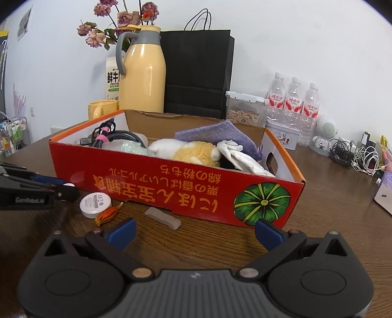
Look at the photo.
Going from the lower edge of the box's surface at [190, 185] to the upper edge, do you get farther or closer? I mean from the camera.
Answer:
closer
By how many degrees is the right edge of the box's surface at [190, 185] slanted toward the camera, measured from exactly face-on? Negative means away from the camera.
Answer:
14
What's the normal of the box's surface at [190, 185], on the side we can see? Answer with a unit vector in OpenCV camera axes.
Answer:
[-0.18, 0.43, -0.88]
